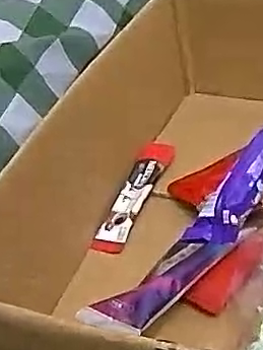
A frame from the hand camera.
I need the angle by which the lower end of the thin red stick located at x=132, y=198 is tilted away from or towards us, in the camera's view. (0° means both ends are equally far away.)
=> Towards by 39 deg
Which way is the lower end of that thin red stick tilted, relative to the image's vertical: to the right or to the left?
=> Left
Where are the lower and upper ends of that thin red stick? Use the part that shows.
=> x=101, y=256 and x=163, y=140
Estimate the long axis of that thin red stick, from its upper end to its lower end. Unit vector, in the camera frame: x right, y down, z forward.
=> (-0.38, 0.67, -0.64)
